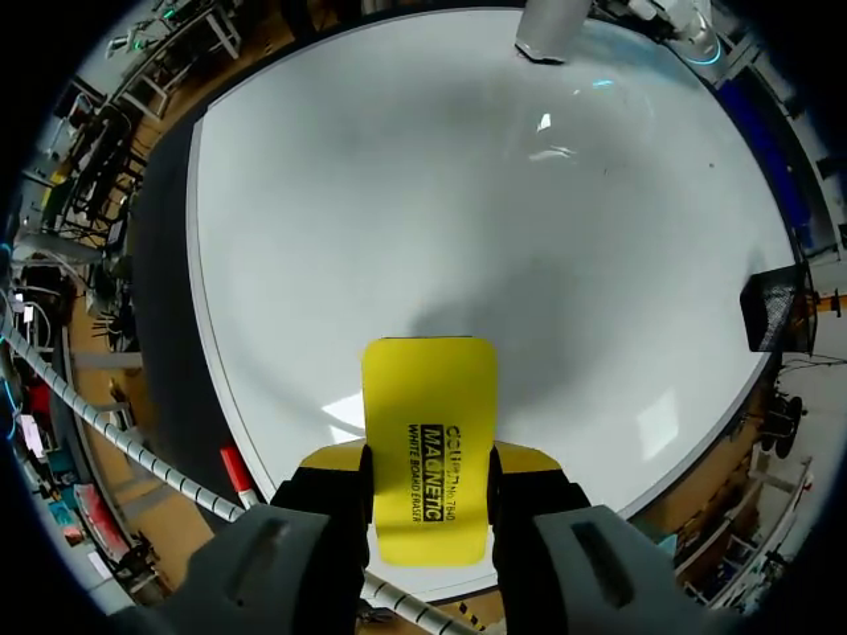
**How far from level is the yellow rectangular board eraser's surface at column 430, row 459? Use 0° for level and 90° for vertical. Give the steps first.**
Normal (right, down, forward): x=-0.01, y=-0.13, z=-0.99
Up: x=-0.06, y=-0.08, z=-0.99
Result: 4°

